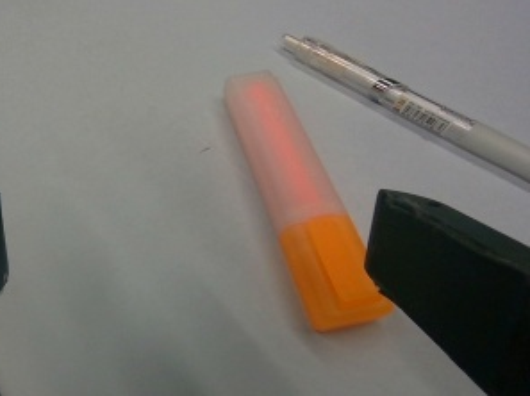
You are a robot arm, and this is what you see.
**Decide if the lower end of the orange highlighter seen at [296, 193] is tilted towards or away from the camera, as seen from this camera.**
towards the camera

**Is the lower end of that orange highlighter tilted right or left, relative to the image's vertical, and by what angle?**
23 degrees right

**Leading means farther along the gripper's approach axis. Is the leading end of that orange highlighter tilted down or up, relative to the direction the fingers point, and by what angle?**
38 degrees up

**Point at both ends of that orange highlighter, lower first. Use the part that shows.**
[353, 326] and [244, 73]

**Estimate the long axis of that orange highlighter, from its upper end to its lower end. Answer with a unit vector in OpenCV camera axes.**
[0.30, 0.84, -0.45]

